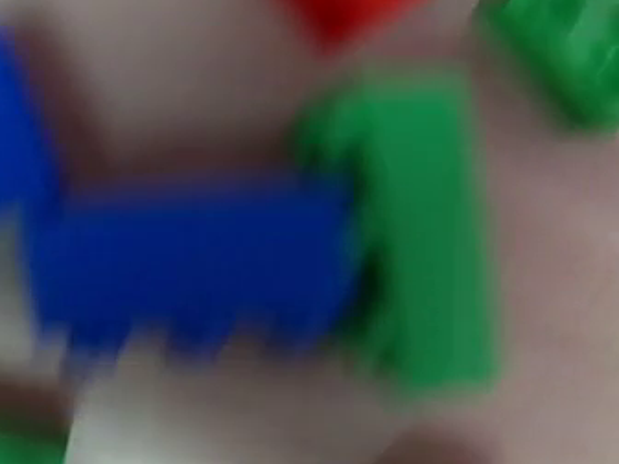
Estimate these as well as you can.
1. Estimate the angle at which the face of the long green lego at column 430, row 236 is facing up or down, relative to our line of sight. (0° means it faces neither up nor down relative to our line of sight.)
down by 1°
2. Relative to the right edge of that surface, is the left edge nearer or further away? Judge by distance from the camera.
nearer
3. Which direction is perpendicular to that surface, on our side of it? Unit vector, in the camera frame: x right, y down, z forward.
[0.26, 0.01, -0.97]
